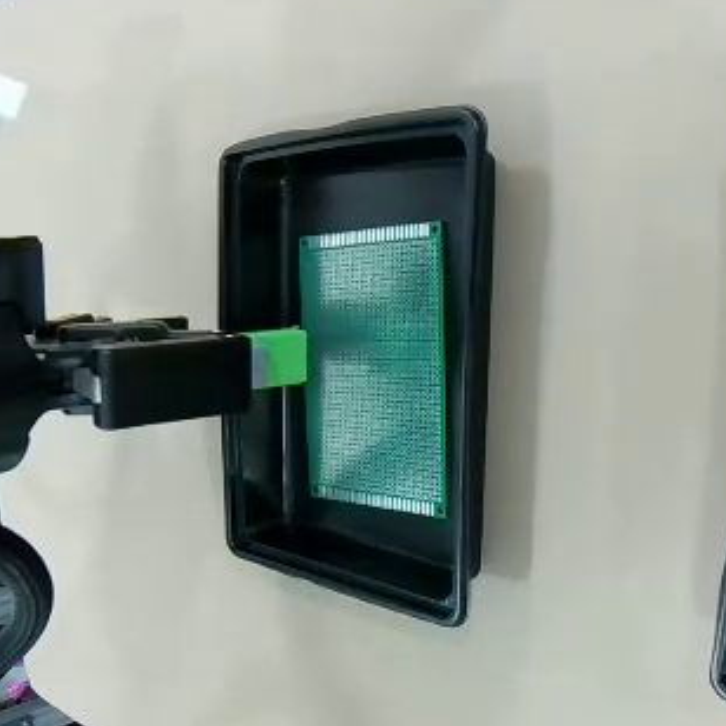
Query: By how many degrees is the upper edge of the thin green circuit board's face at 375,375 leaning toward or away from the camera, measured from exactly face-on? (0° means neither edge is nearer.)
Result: 6 deg toward
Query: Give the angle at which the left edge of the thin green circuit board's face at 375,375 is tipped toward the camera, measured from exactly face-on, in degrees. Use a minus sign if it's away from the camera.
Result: -42
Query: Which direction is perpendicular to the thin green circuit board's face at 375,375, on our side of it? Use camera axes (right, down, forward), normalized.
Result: (-0.68, 0.07, -0.73)
